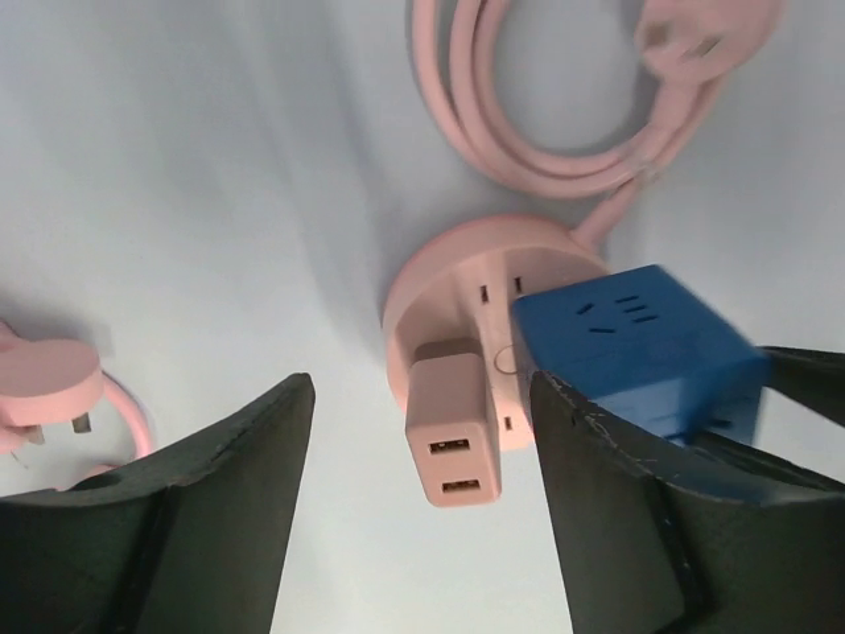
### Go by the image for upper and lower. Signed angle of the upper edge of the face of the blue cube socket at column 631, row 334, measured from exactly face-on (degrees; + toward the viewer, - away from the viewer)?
-51

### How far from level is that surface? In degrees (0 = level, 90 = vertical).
87 degrees

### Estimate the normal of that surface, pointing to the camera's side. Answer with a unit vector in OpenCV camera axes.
x=-0.20, y=-0.80, z=-0.57

